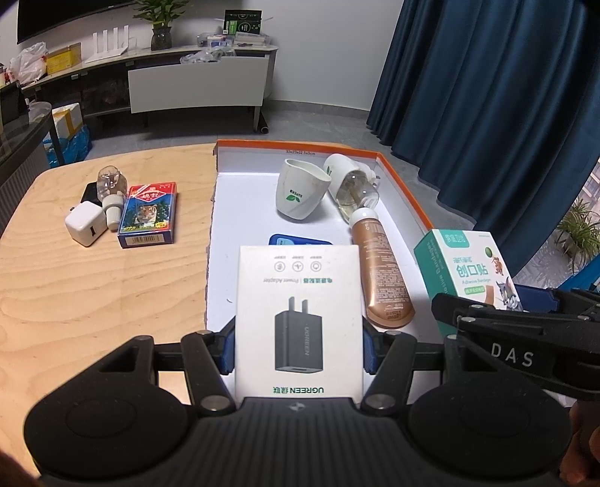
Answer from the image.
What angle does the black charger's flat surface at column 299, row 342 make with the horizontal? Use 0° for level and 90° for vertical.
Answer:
26 degrees
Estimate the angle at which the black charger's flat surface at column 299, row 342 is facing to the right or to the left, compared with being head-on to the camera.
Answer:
0 degrees
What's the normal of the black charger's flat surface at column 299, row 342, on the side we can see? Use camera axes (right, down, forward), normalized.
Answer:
(0.00, -0.35, -0.94)
